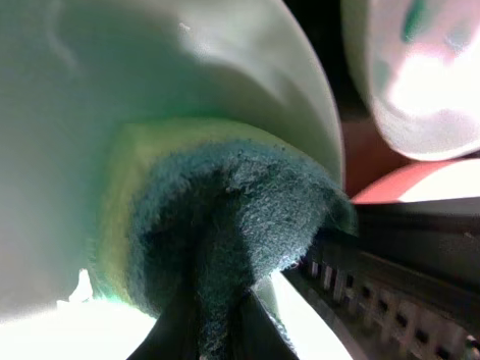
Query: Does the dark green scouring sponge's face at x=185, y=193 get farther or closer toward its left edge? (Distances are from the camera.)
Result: Closer
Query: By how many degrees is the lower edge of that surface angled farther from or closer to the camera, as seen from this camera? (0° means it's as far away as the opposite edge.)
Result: Farther by 21 degrees
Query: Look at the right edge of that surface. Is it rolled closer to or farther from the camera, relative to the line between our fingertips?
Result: Farther
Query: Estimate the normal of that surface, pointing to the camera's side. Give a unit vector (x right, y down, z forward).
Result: (0.30, 0.31, -0.90)
